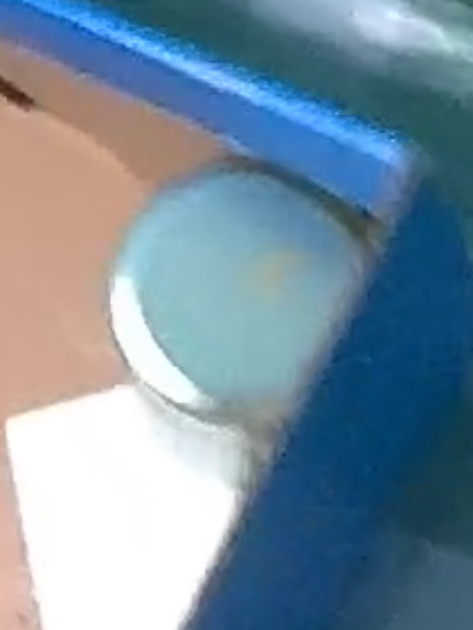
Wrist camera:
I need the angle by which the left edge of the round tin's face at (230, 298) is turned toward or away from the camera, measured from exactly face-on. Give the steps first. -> Normal (right, down, forward): x=-0.03, y=-0.29, z=-0.96
Result: 2° away from the camera
